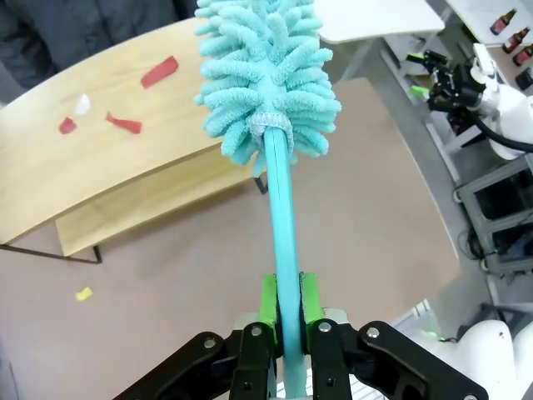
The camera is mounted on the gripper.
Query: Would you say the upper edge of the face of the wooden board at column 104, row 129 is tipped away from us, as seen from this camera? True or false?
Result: true
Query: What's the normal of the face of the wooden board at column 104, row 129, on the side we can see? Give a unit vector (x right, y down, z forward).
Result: [0.12, -0.23, -0.96]
